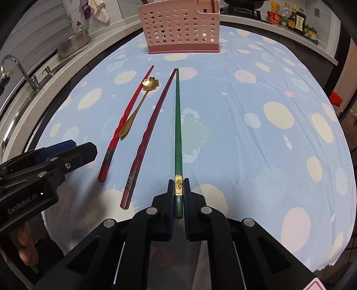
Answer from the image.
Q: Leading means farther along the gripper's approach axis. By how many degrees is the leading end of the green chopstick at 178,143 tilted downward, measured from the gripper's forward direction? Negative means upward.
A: -45
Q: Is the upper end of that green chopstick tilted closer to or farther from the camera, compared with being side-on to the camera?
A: farther
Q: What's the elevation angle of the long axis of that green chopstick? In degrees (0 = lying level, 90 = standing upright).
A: 2 degrees
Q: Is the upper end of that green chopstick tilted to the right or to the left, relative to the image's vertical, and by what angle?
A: left by 1 degree
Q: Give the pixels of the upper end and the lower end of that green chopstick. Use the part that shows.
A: 177,68 and 179,218
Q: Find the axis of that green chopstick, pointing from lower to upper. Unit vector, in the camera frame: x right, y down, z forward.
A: (-0.01, -0.84, 0.54)
